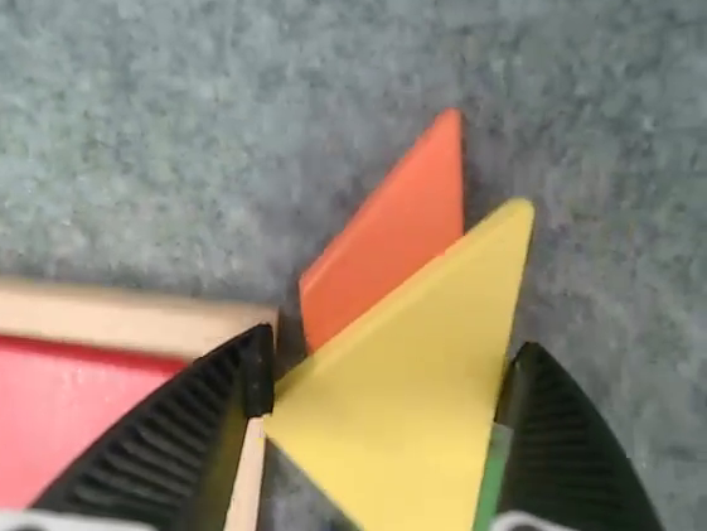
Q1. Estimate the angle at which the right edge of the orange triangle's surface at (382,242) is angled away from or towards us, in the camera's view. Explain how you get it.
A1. Normal (right, down, forward): (0.03, 0.21, -0.98)
Result: 5 degrees away from us

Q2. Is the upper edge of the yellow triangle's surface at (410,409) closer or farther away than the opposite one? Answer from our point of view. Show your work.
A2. Normal (right, down, forward): (0.04, 0.32, -0.95)
Result: closer

